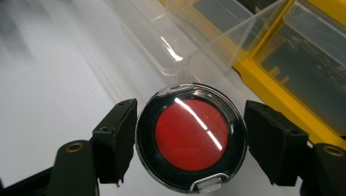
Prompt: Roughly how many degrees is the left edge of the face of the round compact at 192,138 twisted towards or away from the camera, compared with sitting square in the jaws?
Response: 2° away from the camera

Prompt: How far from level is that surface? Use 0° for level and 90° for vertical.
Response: 4°

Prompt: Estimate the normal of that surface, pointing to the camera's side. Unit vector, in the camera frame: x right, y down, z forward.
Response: [-0.02, -0.35, -0.94]

